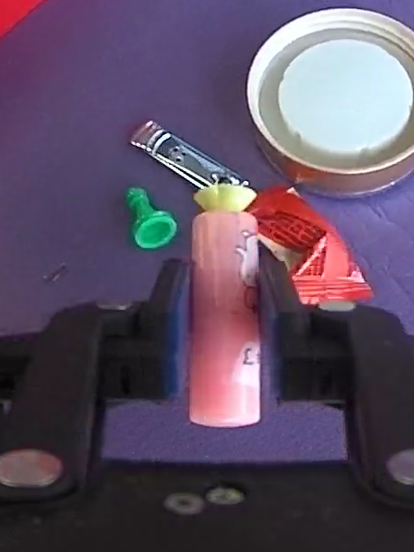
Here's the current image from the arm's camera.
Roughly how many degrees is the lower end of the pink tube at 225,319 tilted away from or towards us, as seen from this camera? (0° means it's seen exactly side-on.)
7 deg towards us

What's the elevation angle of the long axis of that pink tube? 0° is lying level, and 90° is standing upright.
7 deg

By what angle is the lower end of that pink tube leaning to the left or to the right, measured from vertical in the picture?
0 deg

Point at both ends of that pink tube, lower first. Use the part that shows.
225,426 and 225,211

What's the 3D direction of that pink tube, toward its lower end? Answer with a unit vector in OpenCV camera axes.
x=-0.01, y=0.98, z=-0.19

